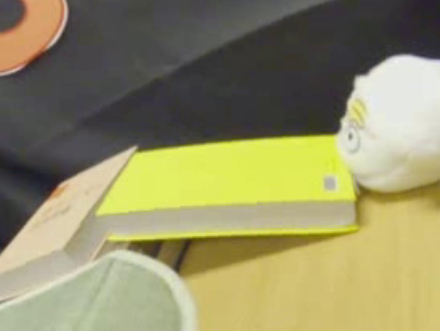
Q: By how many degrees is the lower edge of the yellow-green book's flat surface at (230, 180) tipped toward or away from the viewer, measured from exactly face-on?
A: 63 deg toward
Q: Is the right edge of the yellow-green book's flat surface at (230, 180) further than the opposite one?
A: nope
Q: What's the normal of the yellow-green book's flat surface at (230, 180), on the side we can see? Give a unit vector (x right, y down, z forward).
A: (-0.17, -0.89, -0.42)
